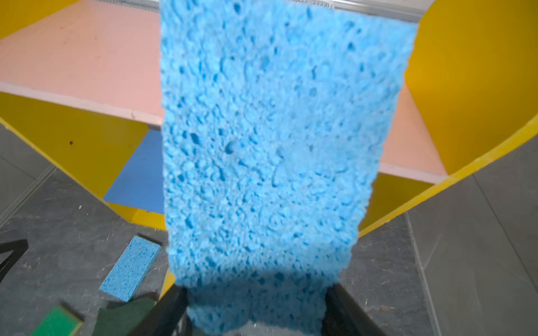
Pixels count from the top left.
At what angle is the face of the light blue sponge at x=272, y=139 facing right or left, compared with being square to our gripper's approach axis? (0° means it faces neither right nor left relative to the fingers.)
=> 0°.
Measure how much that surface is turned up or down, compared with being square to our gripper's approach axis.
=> 11° up.
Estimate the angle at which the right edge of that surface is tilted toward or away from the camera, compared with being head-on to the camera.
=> 6° away.
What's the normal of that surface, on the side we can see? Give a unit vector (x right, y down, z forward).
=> [0.08, 0.26, -0.96]
